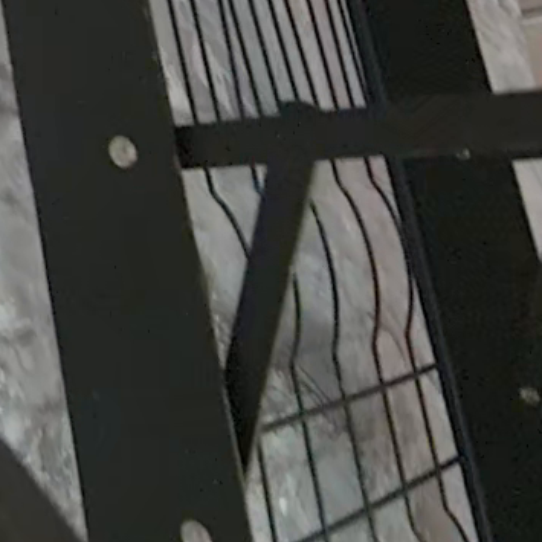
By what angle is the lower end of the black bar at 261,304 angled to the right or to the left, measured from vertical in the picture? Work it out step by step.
Ends: lower 231,461; upper 290,155
Result: to the left by 11 degrees
